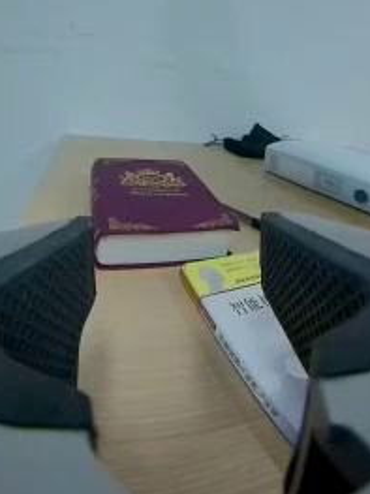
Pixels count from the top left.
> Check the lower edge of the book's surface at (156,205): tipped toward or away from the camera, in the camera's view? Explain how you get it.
Normal (right, down, forward): [0.14, -0.81, -0.57]
Result: toward
